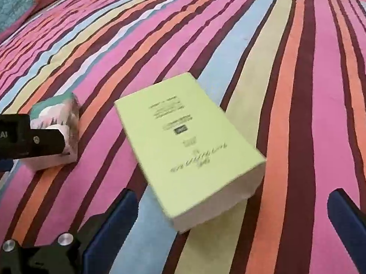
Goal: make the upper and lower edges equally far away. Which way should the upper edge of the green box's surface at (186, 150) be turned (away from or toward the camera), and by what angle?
Turn it 34 deg toward the camera

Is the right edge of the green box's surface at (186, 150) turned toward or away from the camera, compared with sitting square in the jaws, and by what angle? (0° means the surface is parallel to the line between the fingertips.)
2 deg away from the camera

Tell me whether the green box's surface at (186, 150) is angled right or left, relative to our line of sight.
Left

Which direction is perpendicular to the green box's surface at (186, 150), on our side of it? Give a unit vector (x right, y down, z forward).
x=-0.12, y=-0.61, z=-0.79

